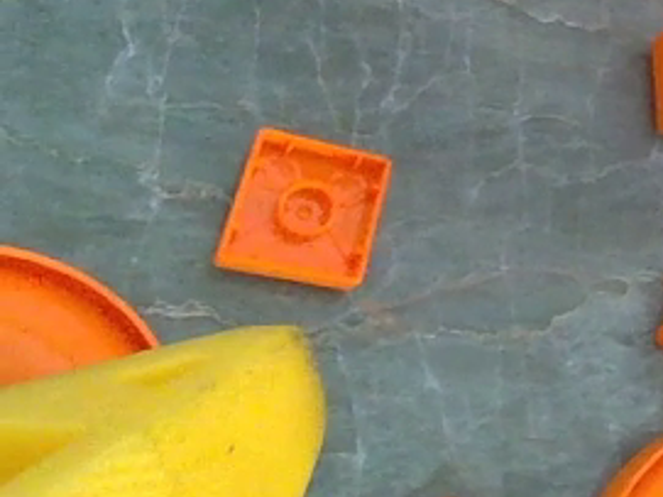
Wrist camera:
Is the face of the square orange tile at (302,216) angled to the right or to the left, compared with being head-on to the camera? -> Right
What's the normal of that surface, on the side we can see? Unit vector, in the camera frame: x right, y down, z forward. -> x=0.20, y=-0.11, z=-0.97
